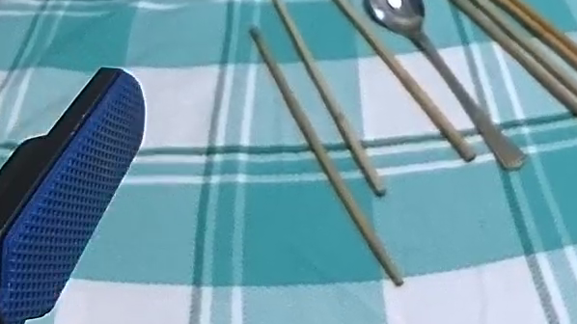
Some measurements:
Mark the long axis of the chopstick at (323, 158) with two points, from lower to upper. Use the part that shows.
(400, 285) and (252, 26)
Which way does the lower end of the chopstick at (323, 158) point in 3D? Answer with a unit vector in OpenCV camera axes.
x=0.35, y=0.73, z=-0.59
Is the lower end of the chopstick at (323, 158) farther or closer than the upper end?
closer
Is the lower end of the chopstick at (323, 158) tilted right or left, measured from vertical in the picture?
right
